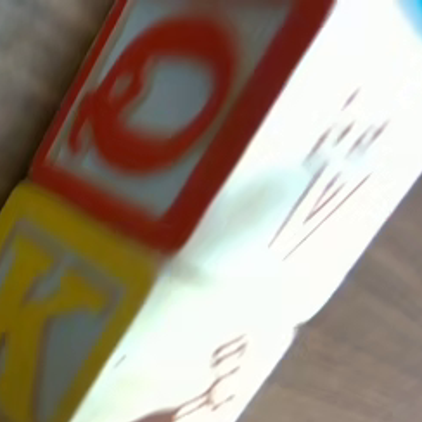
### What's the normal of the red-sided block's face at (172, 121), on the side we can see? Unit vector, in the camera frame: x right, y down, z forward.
[-0.48, -0.29, -0.83]

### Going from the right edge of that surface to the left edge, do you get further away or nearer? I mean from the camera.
further away

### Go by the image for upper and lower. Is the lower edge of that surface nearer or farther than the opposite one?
nearer

